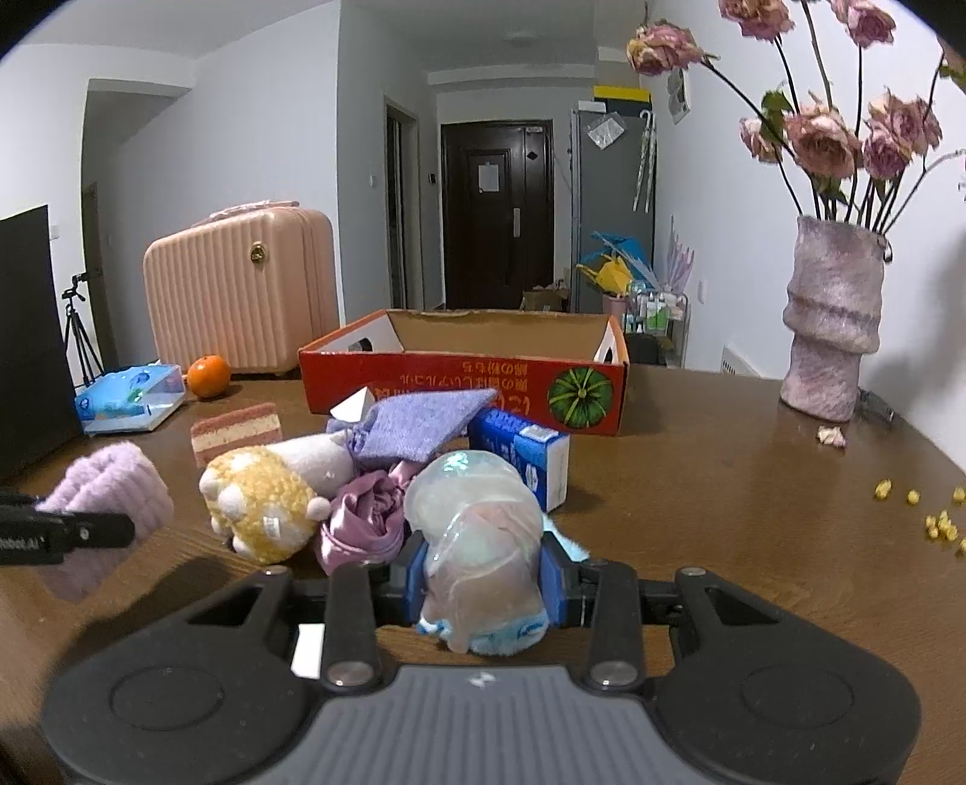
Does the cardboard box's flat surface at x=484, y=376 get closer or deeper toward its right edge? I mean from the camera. closer
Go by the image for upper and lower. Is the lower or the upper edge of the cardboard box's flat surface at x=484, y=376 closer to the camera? upper
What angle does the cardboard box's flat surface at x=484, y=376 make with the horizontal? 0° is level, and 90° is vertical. 88 degrees
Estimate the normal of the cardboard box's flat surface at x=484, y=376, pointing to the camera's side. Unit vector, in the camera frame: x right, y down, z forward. (-0.21, 0.38, -0.90)
